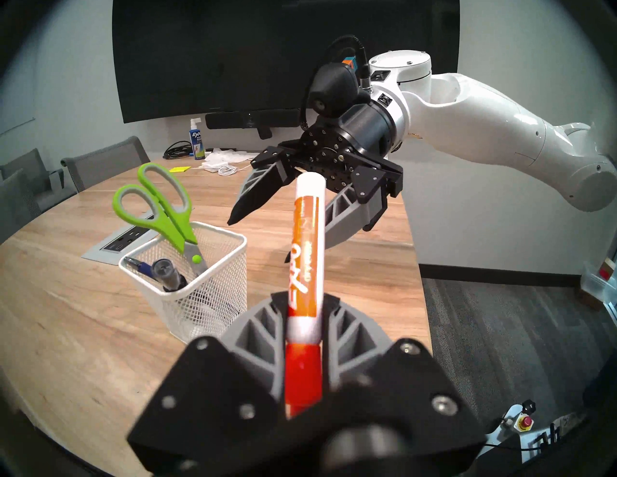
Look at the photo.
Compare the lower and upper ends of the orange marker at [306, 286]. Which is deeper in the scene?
The upper end.

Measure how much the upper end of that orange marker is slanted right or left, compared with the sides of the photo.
2° right.

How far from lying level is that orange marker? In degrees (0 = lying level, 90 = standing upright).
39°.

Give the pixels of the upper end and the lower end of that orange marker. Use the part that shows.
[311, 172] and [301, 415]

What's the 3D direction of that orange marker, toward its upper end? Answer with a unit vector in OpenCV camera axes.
x=0.04, y=-0.94, z=0.33

